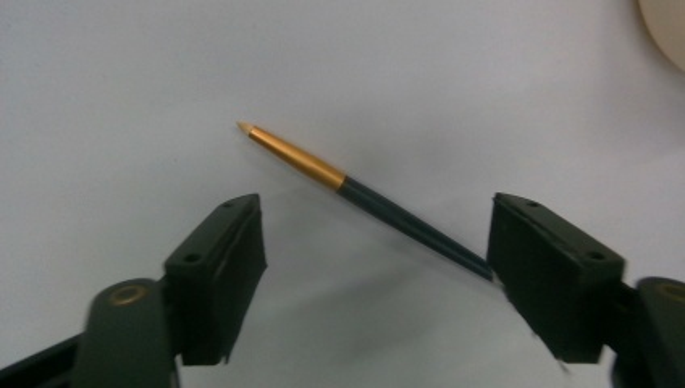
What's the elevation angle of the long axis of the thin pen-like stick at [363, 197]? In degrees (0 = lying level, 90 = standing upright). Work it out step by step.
Ends: right [494, 275]; left [238, 122]
Axis, left to right (right, down, forward): [0.84, 0.49, 0.24]
Up: [0.18, 0.13, -0.98]
Result: 1 deg

